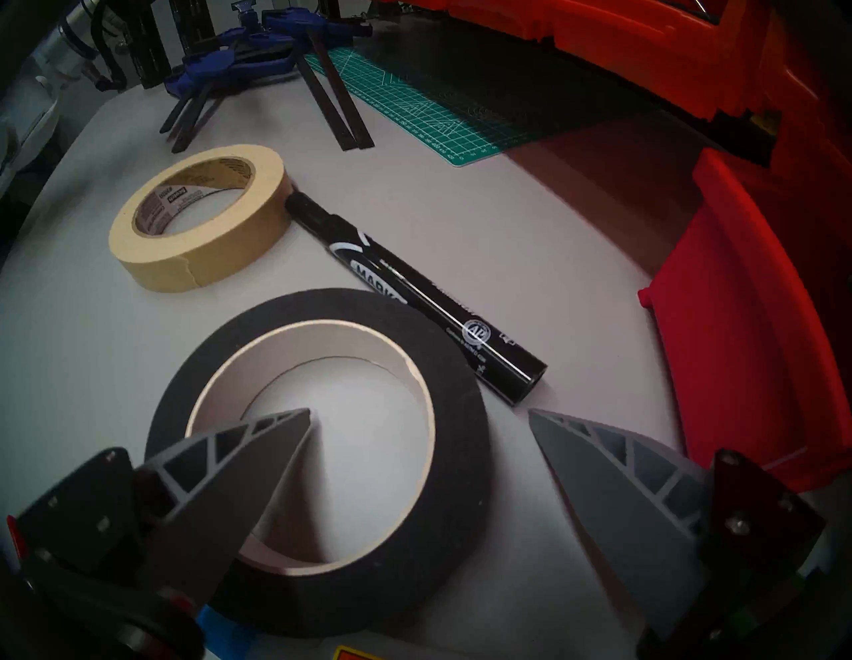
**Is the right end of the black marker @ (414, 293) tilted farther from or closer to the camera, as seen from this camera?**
closer

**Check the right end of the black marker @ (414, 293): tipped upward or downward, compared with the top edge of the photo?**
down

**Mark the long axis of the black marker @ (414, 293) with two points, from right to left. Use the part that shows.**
(534, 385) and (287, 198)

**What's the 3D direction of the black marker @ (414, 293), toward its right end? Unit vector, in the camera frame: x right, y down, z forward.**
(0.71, 0.58, -0.41)

